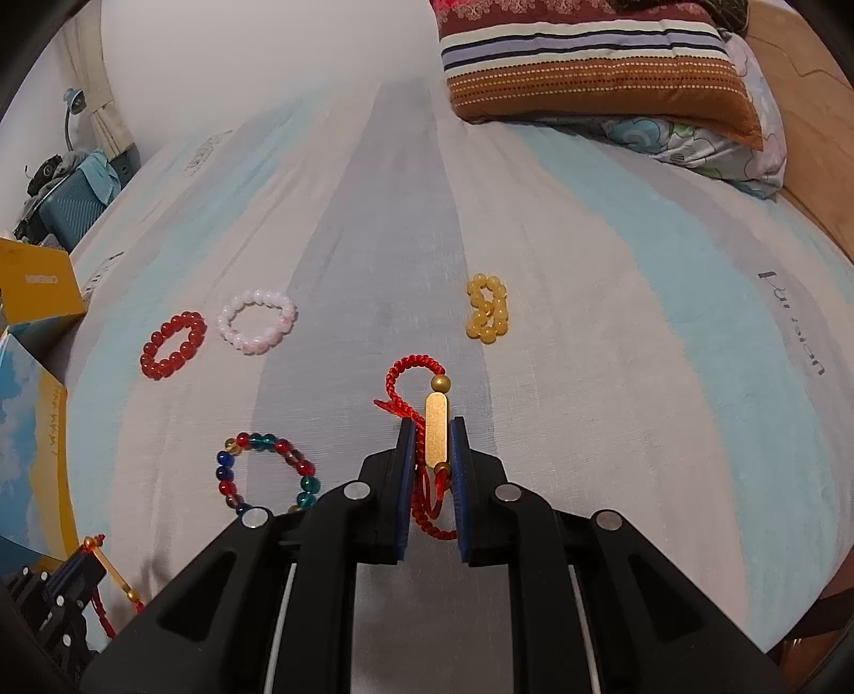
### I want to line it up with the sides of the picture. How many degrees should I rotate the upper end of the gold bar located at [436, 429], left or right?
Turn it 2 degrees left

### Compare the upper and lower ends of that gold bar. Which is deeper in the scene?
Upper

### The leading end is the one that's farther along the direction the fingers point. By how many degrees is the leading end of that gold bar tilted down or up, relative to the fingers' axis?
44 degrees up

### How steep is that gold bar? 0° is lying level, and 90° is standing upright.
6 degrees

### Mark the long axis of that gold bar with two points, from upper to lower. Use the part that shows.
[437, 392] and [435, 467]

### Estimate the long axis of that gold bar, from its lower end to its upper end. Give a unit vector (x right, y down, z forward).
(0.04, -0.85, 0.52)

